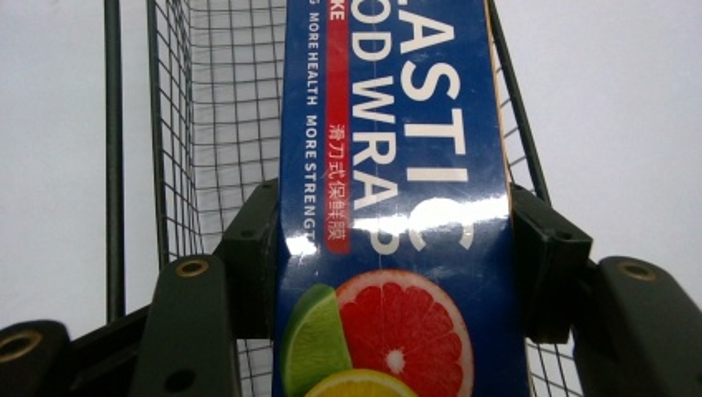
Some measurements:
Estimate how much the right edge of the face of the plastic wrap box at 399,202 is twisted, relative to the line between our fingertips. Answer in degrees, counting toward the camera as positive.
-2
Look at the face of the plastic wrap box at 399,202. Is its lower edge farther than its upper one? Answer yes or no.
no
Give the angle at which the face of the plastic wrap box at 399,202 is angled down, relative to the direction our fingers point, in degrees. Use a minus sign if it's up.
-31
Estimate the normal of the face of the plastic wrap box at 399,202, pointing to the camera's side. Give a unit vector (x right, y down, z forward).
[0.03, -0.24, -0.97]
